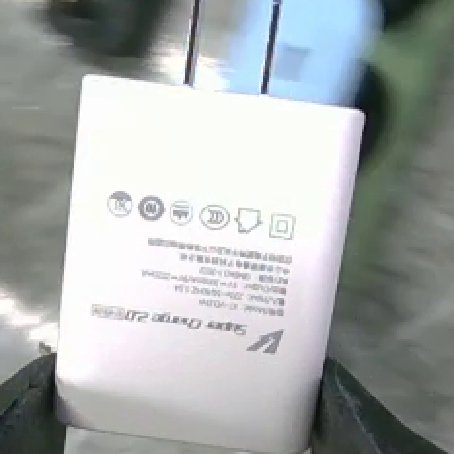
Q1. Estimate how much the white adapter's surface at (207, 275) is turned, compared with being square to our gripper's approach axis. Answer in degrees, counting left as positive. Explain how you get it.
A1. Normal (right, down, forward): [-0.06, 0.14, -0.99]
Fingers: [0.00, -0.72, 0.69]
Result: 5

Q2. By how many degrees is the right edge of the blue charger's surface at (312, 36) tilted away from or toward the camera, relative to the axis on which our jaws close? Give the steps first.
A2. Normal (right, down, forward): [-0.16, -0.07, -0.98]
Line between the fingertips: [1.00, 0.00, 0.01]
Result: 10° toward the camera.

